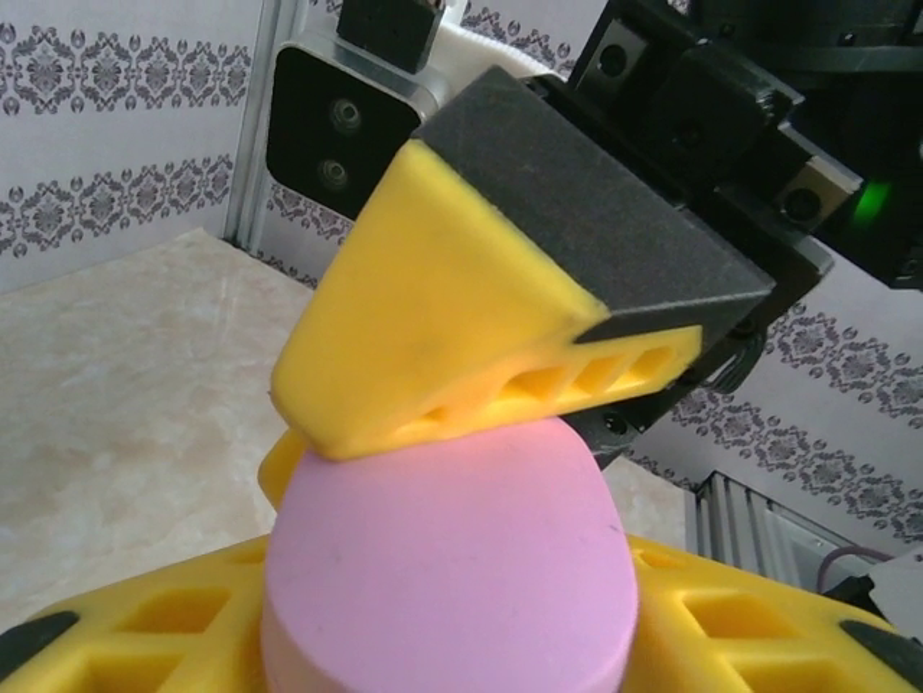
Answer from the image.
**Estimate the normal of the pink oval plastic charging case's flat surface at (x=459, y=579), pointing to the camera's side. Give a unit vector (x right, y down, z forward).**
x=0.14, y=-0.85, z=-0.51

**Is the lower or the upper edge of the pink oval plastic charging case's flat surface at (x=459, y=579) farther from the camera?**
Upper

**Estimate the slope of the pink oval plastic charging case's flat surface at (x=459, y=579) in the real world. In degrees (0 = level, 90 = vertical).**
13 deg

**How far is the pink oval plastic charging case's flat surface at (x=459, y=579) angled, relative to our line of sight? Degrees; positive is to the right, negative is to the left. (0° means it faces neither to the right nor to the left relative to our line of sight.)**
10

